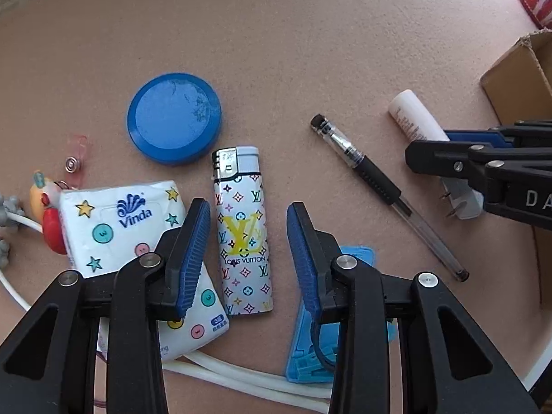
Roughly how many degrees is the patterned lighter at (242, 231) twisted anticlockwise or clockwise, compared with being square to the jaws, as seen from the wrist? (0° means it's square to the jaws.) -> Anticlockwise by 6°
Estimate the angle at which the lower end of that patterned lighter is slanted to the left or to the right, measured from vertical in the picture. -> To the right by 5°
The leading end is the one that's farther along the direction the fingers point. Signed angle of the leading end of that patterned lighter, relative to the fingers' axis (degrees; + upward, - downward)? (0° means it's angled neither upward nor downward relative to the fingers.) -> 54
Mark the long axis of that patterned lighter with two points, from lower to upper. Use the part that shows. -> (250, 314) and (235, 146)
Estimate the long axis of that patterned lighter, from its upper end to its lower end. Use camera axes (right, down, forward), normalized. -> (0.11, 0.99, -0.08)
